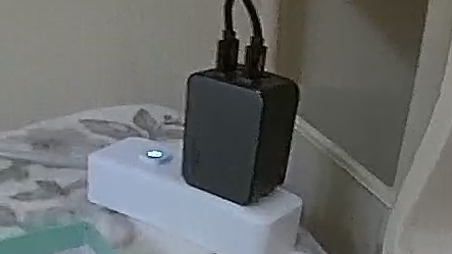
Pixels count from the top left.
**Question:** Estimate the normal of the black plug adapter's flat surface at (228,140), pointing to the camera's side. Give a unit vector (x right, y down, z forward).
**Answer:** (-0.44, 0.28, -0.85)

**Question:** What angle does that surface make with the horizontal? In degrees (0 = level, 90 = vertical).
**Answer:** 89°

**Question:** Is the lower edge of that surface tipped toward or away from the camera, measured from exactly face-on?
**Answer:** away

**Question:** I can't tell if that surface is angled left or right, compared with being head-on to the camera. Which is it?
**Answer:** left

